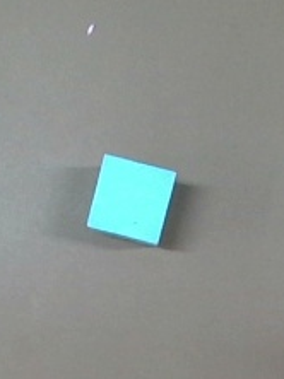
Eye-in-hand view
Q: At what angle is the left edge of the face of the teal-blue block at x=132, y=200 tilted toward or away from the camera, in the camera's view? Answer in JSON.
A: {"direction": "away", "degrees": 1}
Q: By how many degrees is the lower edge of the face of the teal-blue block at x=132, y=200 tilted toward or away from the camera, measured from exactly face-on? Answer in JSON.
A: {"direction": "toward", "degrees": 6}
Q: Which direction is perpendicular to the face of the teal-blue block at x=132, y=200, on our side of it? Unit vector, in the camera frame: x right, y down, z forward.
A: [0.00, -0.11, -0.99]
